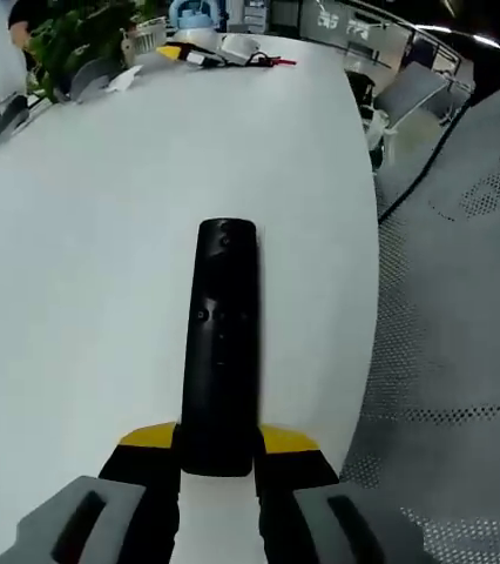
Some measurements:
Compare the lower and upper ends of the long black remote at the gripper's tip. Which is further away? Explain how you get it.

Ends: upper (225, 218); lower (217, 476)
Axis, lower to upper (right, down, forward): [-0.01, -0.92, 0.38]
Result: Upper.

